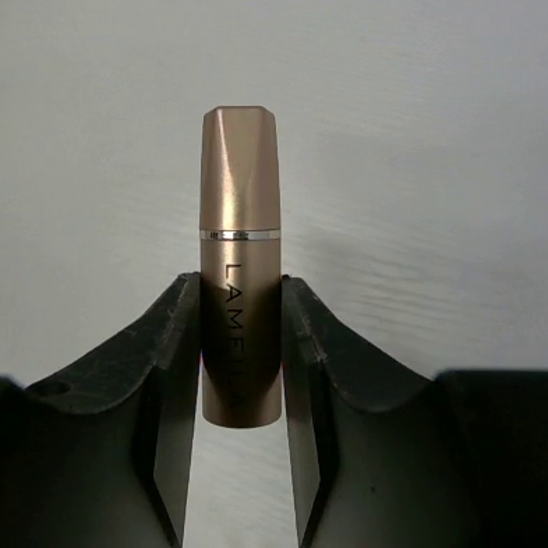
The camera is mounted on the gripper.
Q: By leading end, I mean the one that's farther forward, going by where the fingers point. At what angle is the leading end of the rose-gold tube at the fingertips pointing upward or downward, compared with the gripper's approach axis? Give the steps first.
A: Ends: upper (239, 106); lower (243, 428)
Axis, lower to upper (right, down, forward): [-0.01, -1.00, 0.00]
Fingers: [-0.03, -0.82, 0.57]
Result: Upward by 35 deg.
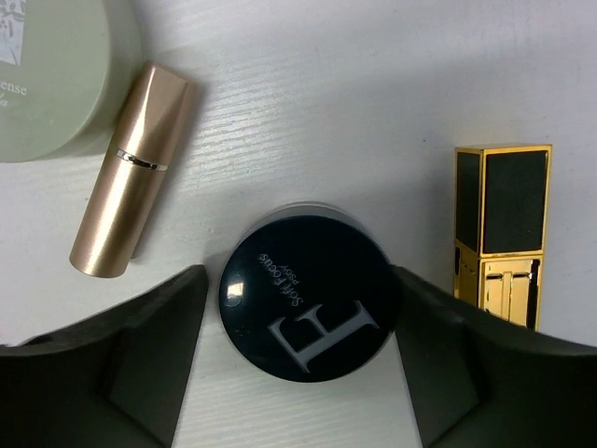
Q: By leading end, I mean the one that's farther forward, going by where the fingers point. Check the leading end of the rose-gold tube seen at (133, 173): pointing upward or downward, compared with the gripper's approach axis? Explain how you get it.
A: Ends: upper (172, 71); lower (94, 276)
Axis, lower to upper (right, down, forward): [0.45, -0.85, -0.25]
Fingers: [0.00, -0.76, 0.65]
Result: Upward.
